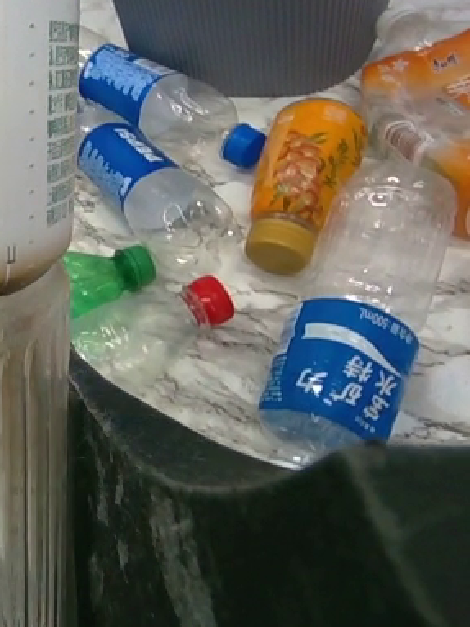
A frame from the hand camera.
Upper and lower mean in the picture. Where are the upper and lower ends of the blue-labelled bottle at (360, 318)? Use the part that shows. (416, 162) and (305, 466)
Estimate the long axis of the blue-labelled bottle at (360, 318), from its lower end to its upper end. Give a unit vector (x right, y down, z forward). [0.35, -0.85, 0.39]
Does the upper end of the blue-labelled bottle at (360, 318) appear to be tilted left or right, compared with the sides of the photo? right
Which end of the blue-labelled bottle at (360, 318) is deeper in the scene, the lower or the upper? upper
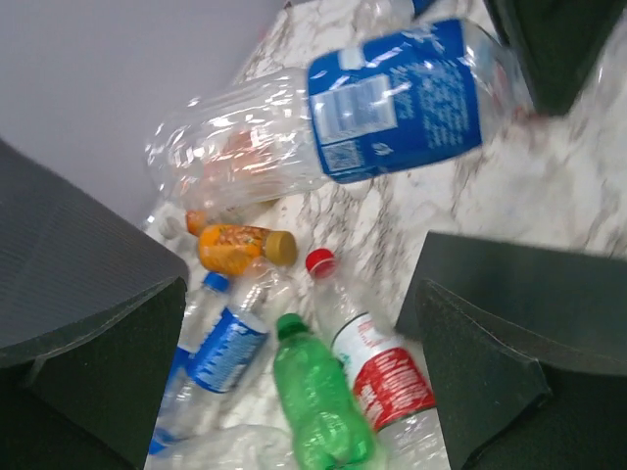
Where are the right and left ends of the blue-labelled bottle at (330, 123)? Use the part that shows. (526, 69) and (152, 174)
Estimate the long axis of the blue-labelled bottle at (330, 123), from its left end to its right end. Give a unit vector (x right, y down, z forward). [0.93, -0.18, -0.31]
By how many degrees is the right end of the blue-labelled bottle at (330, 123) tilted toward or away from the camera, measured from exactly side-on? 15° toward
